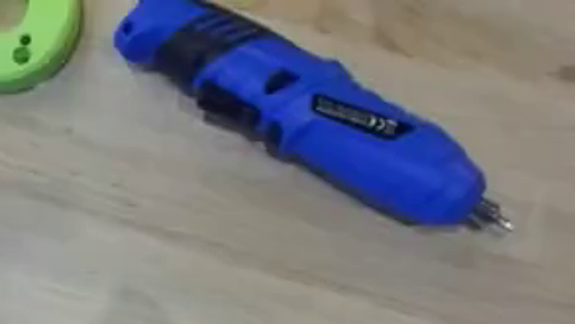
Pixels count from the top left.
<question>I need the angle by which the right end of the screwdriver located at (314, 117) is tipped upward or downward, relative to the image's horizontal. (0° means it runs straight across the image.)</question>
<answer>30° downward</answer>
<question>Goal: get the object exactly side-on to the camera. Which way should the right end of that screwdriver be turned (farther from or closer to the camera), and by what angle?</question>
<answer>turn it 4° farther from the camera</answer>
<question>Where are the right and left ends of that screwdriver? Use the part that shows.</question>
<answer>(509, 231) and (127, 8)</answer>
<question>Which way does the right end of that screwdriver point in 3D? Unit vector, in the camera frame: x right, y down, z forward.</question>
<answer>x=0.85, y=0.52, z=-0.06</answer>
